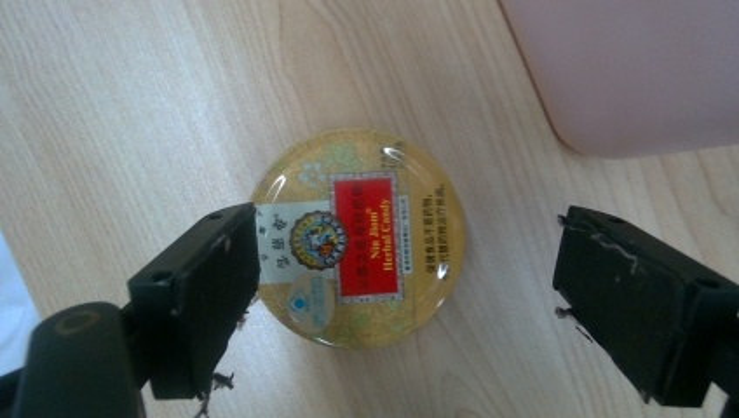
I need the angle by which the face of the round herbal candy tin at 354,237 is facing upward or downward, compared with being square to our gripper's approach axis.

up by 18 degrees

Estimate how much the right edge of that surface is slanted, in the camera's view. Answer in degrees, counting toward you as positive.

-1

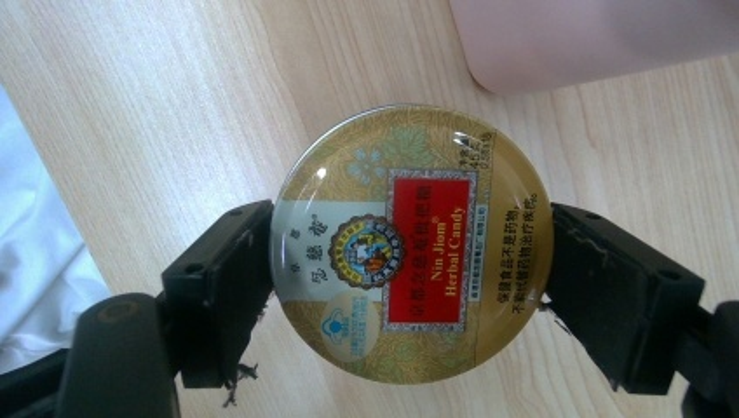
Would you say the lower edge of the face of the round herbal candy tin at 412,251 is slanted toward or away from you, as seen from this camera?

away

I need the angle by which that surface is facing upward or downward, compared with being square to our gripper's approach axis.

up by 7 degrees

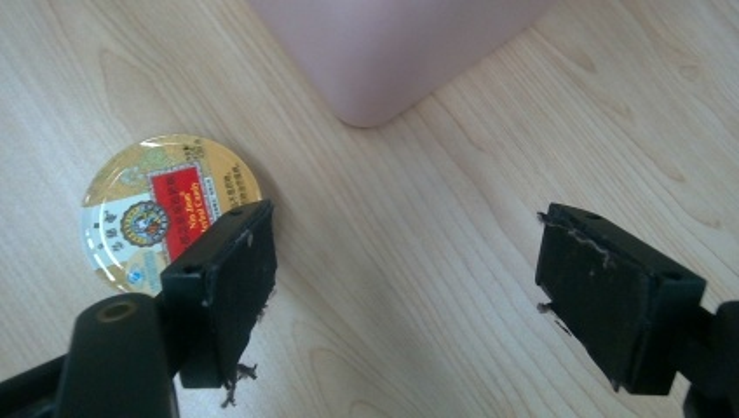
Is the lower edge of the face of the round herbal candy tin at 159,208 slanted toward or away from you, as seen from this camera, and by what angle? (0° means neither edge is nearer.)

toward by 12 degrees

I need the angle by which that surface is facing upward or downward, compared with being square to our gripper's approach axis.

up by 29 degrees

